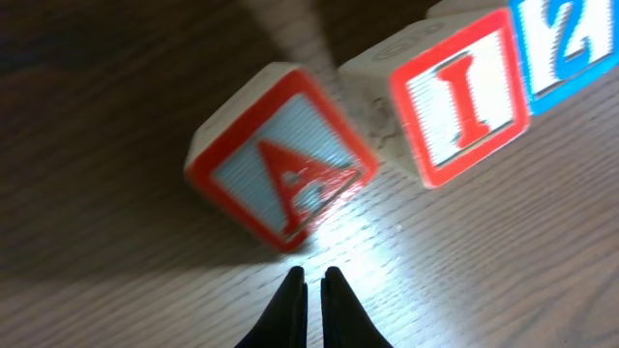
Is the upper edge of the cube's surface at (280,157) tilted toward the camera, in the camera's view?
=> yes
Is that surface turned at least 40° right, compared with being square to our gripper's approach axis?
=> no
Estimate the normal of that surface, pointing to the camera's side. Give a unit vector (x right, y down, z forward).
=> x=0.27, y=0.32, z=-0.91
